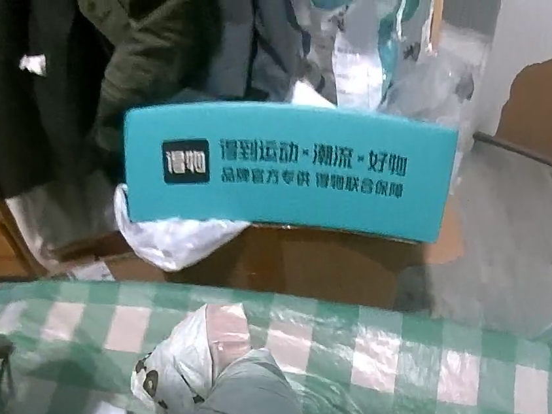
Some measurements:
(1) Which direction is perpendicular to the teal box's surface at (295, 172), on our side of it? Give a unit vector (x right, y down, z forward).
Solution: [-0.11, 0.30, -0.95]
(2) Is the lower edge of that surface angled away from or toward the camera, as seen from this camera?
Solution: away from the camera
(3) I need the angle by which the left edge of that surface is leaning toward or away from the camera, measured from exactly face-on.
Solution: 4 degrees away from the camera
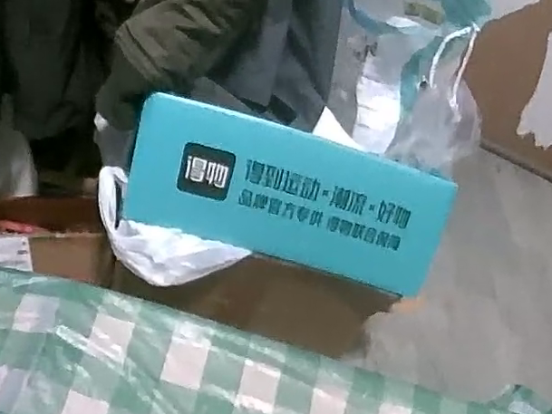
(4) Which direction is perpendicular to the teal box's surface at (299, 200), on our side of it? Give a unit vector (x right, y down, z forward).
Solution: [0.11, 0.38, -0.92]
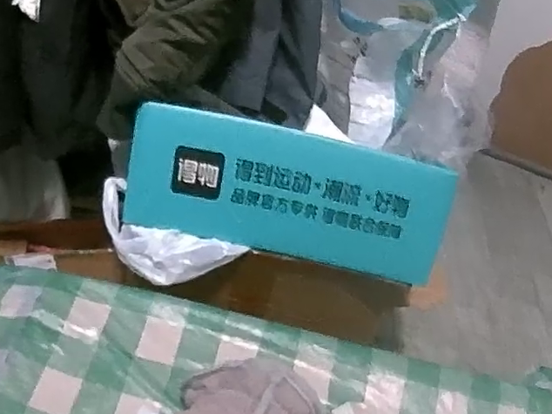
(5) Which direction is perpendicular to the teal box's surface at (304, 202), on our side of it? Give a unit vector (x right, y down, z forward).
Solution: [0.01, 0.29, -0.96]
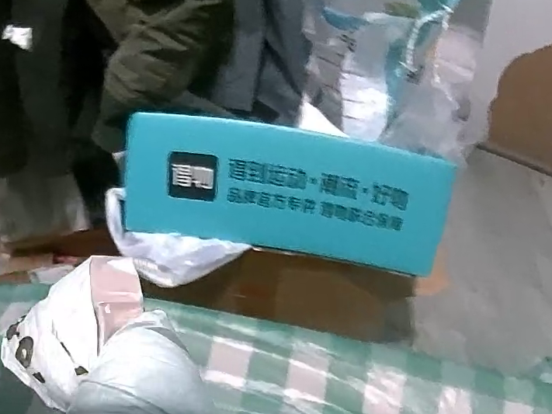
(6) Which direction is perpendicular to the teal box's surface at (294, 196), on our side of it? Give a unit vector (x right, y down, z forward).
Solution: [-0.02, 0.30, -0.95]
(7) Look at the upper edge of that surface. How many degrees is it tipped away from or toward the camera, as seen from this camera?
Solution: 16 degrees toward the camera
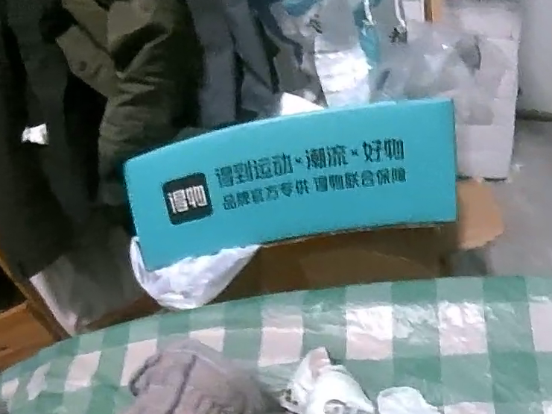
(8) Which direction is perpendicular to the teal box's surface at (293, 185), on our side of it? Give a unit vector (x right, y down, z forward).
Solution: [-0.19, 0.23, -0.95]
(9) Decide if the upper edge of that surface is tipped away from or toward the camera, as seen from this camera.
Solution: toward the camera
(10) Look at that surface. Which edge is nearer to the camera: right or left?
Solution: the right edge
